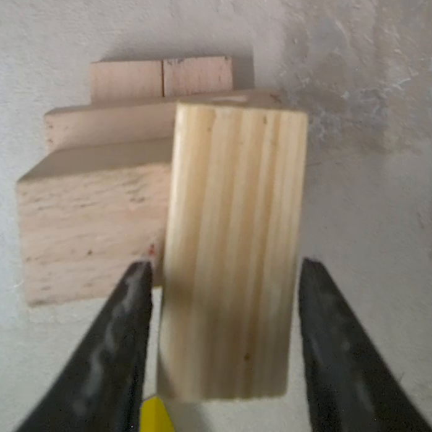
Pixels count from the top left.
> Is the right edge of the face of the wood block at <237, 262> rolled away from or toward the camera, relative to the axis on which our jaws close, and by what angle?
Away by 1°.
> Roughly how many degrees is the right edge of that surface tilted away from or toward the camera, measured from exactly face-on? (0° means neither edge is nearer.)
Away by 4°.
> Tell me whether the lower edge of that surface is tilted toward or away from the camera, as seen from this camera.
Away.
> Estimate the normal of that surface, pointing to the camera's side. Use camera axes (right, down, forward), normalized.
x=0.01, y=0.34, z=-0.94
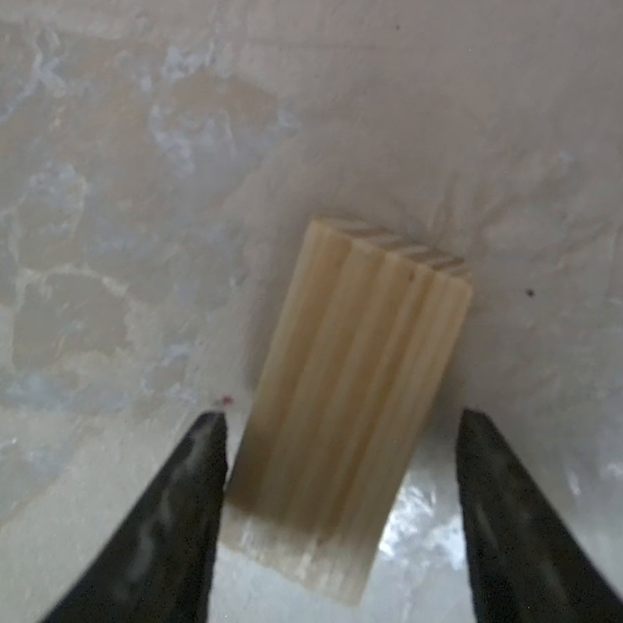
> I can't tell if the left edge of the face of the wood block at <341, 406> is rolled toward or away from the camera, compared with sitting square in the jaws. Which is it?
Away.
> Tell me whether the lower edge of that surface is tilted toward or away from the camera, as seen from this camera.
Away.
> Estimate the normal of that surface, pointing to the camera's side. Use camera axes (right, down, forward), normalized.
x=-0.22, y=0.31, z=-0.92
